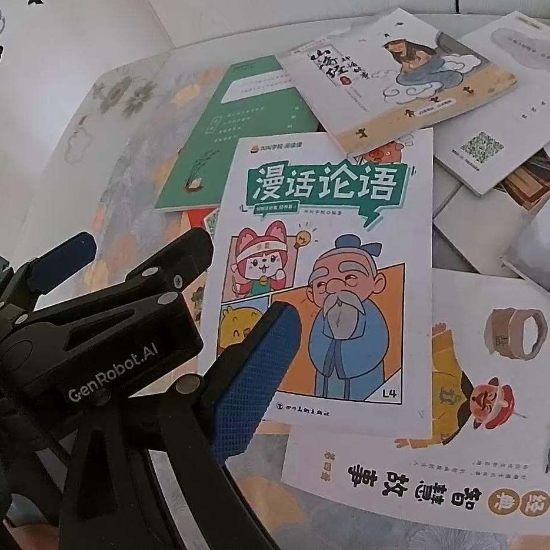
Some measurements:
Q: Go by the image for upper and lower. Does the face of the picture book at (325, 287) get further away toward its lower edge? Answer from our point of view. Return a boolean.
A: False
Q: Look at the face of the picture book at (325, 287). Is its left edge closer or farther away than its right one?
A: Farther away
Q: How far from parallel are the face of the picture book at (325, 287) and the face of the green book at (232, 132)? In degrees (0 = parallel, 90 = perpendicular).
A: 9°
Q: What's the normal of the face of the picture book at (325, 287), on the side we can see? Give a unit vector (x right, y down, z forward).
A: [-0.47, -0.26, -0.85]
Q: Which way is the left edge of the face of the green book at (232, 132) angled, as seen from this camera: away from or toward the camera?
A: Away from the camera
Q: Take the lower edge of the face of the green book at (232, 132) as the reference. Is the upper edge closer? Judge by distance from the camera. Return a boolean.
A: False
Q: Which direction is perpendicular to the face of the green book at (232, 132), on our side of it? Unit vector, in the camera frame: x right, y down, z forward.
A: [-0.47, -0.40, -0.79]
